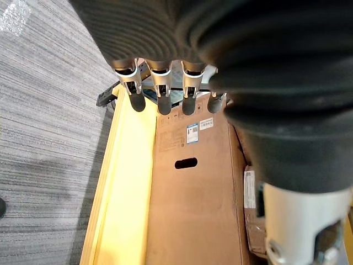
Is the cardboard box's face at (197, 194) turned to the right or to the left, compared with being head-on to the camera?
Left.

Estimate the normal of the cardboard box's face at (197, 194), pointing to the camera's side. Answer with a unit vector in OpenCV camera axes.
[-0.62, -0.35, -0.70]

